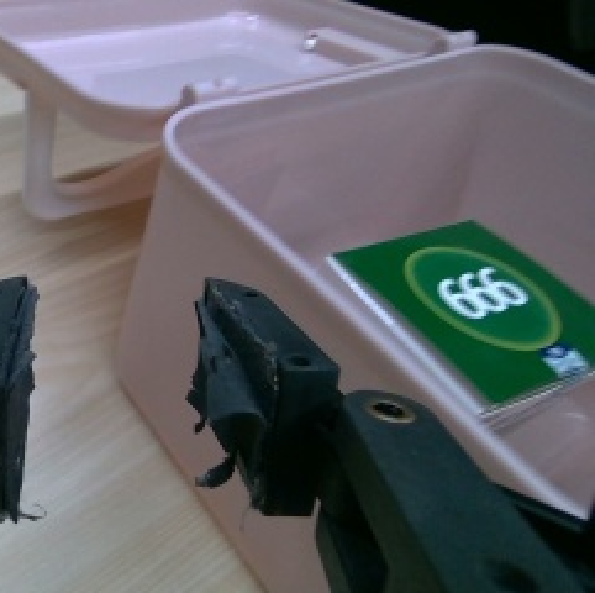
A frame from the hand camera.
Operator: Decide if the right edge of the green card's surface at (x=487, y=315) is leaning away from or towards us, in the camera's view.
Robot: away from us
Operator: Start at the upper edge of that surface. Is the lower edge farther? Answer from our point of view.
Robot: nope
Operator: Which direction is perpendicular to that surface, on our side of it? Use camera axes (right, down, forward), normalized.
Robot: x=0.36, y=-0.67, z=-0.65
